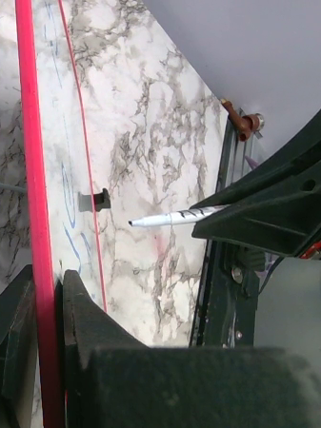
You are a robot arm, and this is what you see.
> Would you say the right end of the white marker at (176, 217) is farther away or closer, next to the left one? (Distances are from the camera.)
farther away
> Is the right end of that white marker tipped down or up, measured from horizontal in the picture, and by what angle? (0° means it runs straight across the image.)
up by 9°
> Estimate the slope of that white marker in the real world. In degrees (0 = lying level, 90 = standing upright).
41°
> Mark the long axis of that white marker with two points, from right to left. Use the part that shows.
(226, 209) and (129, 225)
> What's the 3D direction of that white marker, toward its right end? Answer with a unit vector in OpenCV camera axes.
(0.96, -0.16, 0.24)
